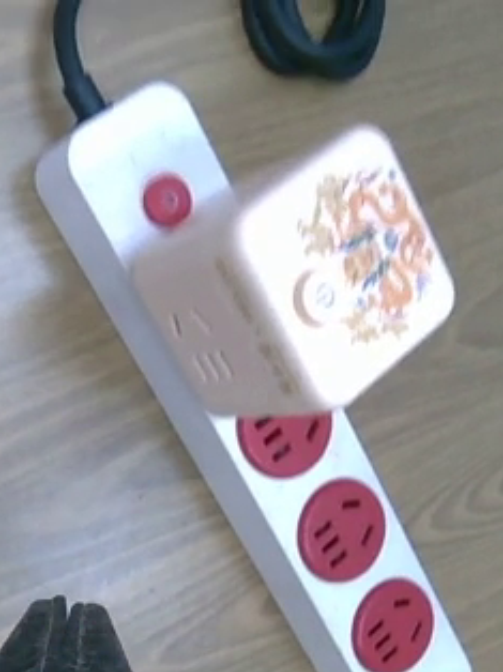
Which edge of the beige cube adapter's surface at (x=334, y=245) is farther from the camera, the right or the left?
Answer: Right
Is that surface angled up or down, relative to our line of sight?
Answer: Up
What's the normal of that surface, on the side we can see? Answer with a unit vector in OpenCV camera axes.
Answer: x=0.54, y=-0.11, z=-0.84
